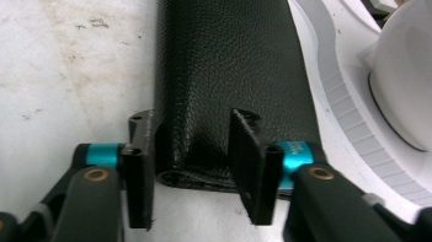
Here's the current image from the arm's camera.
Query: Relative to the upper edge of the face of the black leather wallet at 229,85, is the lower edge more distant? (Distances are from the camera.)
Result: No
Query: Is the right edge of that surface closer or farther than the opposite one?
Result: Farther
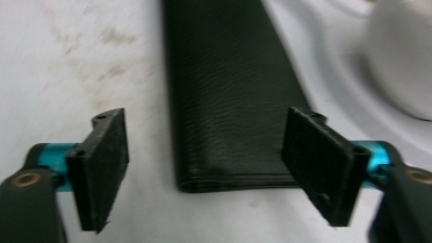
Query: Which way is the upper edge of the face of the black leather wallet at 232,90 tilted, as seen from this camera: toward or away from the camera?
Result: Away from the camera
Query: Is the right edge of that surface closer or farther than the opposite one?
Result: Farther
